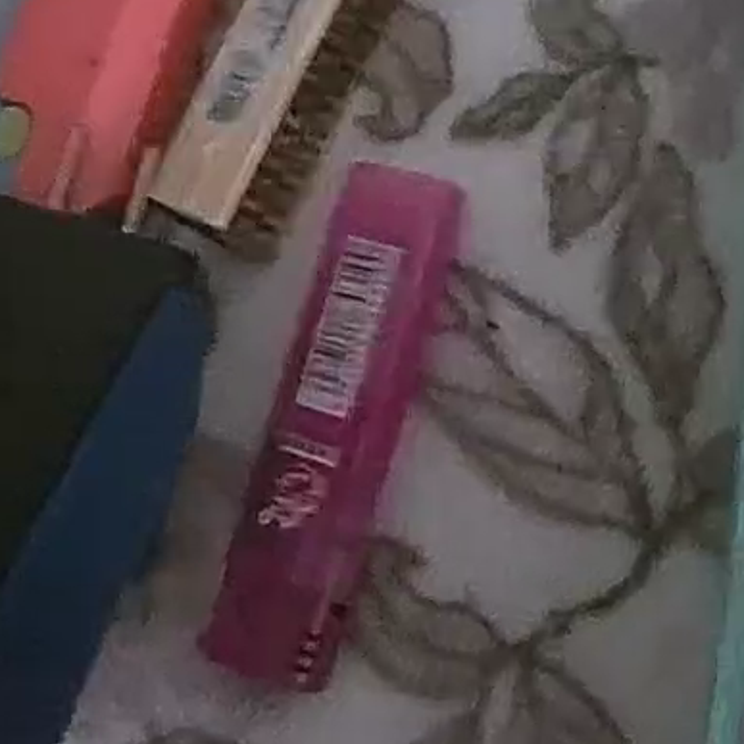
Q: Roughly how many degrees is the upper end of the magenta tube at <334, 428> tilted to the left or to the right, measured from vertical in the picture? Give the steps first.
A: Ends: upper <419, 171>; lower <251, 684>
Result: 18 degrees to the right
